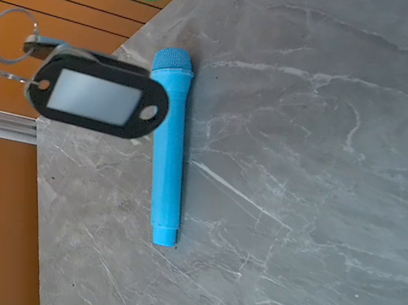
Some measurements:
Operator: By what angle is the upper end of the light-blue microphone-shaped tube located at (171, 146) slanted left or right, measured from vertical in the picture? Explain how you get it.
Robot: Ends: upper (180, 48); lower (161, 245)
Result: 6° right
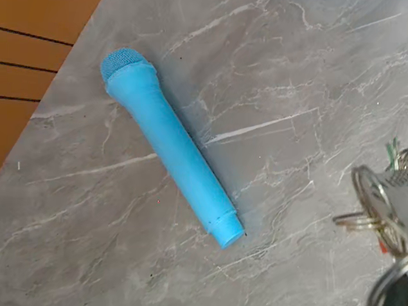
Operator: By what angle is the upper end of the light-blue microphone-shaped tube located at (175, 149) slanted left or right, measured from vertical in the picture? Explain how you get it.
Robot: Ends: upper (114, 51); lower (234, 242)
Result: 32° left
